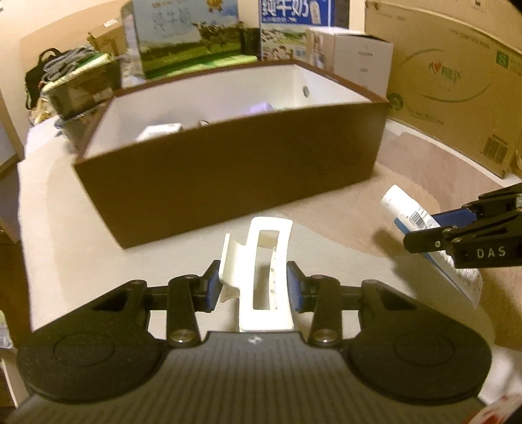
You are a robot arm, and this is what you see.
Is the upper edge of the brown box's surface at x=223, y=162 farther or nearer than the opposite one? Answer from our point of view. Nearer.
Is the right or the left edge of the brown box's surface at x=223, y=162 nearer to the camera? Left.
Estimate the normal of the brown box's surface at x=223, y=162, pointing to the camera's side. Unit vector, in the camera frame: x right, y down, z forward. (0.36, 0.67, -0.65)
